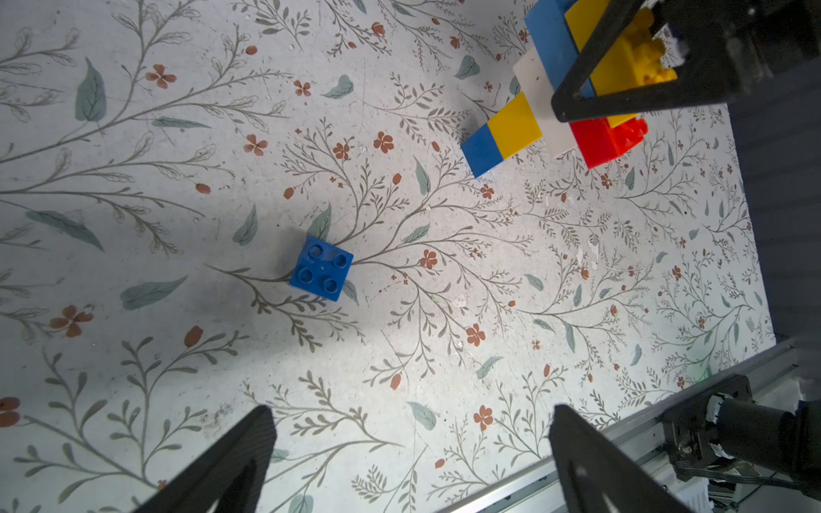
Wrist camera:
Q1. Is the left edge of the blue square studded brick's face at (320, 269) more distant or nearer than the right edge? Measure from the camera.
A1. Nearer.

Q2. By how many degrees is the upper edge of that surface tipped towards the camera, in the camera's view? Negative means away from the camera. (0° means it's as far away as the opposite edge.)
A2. -3

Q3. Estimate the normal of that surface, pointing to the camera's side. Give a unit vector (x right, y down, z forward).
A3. (0.43, -0.09, -0.90)

